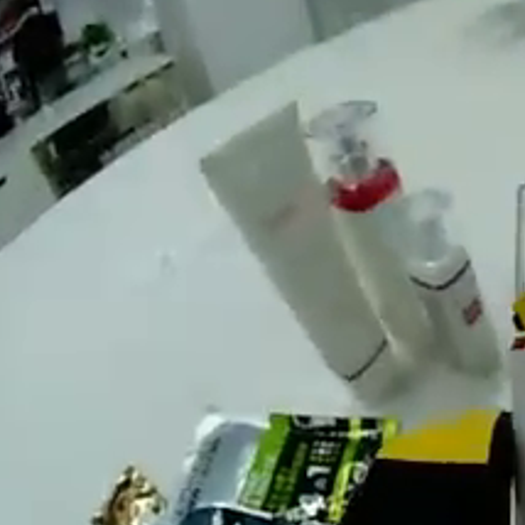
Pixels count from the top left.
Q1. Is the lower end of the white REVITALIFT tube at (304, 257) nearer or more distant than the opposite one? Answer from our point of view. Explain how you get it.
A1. Ends: lower (376, 382); upper (244, 126)
Axis, upper to lower (right, down, forward): x=0.45, y=0.77, z=0.45
Result: more distant

